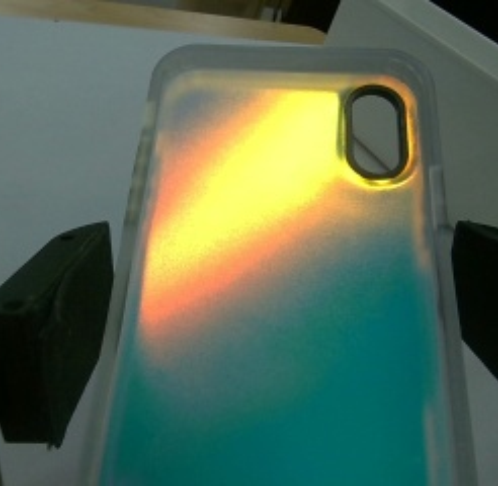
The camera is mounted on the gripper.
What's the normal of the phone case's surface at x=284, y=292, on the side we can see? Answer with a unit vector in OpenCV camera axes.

(-0.06, -0.32, -0.95)

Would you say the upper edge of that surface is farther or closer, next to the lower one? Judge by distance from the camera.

Farther.

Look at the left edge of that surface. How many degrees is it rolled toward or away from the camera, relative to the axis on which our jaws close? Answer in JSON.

{"direction": "away", "degrees": 5}

